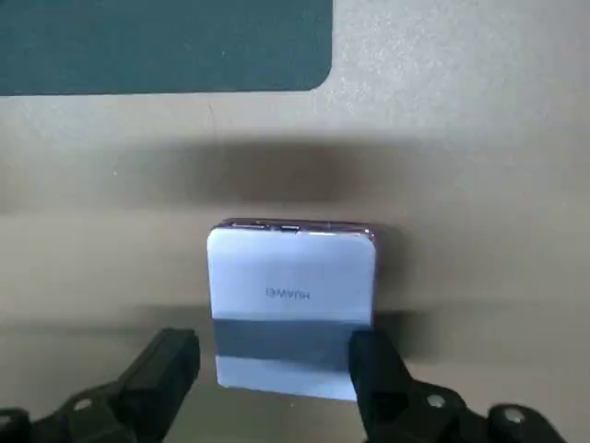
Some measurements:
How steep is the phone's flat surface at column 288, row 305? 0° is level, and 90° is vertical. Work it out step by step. Normal (right, down, forward): (-0.15, 0.27, -0.95)
Up: (-0.11, 0.28, -0.95)
Result: 2°.
